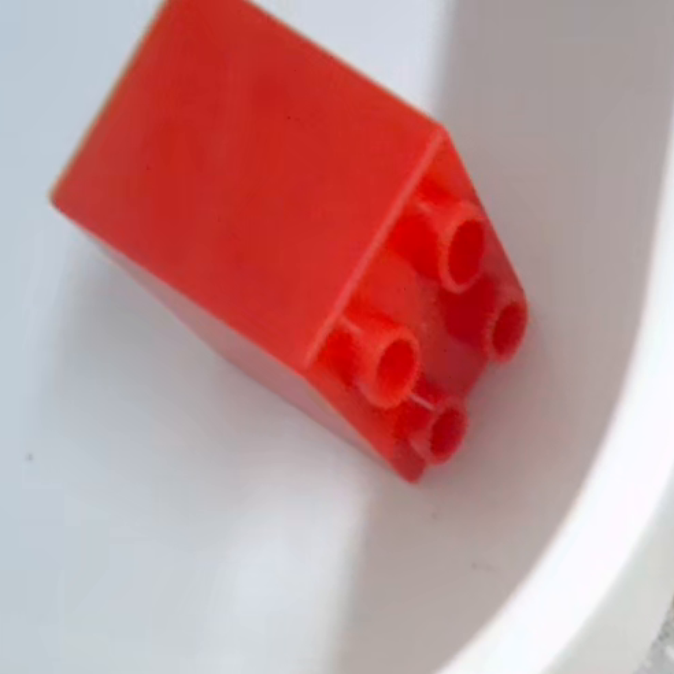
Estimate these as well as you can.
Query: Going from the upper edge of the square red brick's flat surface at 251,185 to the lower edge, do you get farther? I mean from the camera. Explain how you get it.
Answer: Normal (right, down, forward): (-0.43, -0.42, -0.80)
Result: nope
